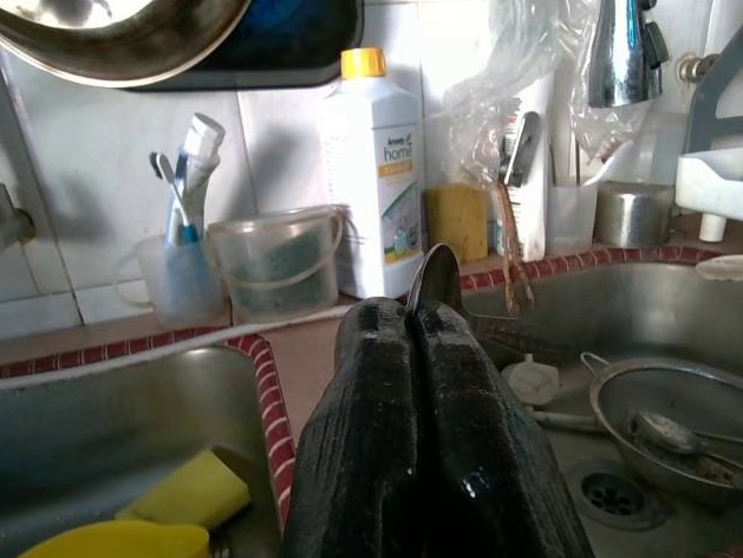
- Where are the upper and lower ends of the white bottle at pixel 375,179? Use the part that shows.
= 364,48 and 384,298
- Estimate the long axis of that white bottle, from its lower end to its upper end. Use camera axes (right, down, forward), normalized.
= [-0.08, -0.95, -0.30]
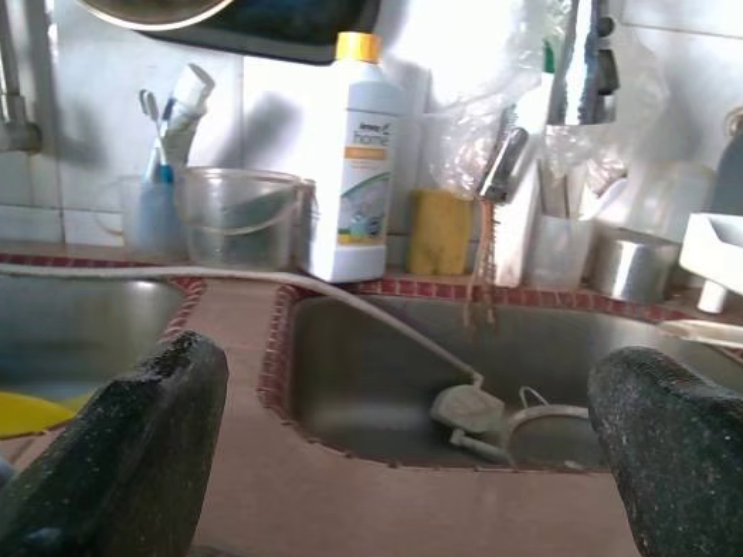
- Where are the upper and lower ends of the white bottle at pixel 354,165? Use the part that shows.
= 364,33 and 345,282
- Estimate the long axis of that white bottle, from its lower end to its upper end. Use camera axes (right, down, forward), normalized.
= [0.08, -0.97, -0.24]
